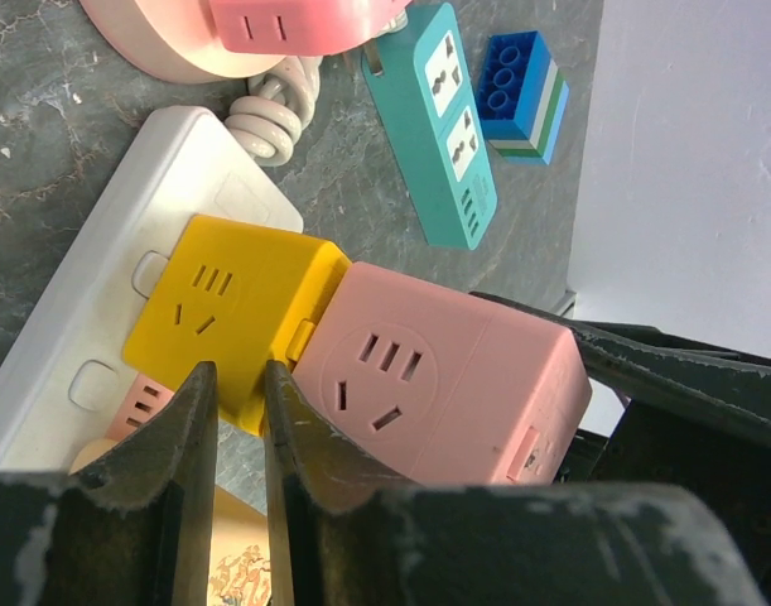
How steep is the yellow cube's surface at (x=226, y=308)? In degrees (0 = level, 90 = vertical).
88 degrees.
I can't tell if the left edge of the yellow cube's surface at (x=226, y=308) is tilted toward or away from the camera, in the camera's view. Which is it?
Away from the camera.
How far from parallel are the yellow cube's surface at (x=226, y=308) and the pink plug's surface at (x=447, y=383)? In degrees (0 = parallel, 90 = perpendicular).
5 degrees.
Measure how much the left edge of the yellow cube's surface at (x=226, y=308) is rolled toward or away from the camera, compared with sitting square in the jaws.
Away from the camera by 33 degrees.
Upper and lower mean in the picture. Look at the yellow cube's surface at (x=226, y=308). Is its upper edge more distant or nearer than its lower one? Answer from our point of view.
More distant.
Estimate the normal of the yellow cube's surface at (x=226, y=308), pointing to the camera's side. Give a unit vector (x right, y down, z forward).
[-0.35, -0.38, -0.86]
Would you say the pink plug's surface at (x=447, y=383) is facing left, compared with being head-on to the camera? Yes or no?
Yes.
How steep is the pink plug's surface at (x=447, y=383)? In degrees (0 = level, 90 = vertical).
83 degrees.
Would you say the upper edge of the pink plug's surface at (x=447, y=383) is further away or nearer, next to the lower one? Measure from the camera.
Further away.
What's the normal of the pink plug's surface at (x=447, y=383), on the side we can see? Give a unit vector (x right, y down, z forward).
[-0.27, -0.36, -0.90]
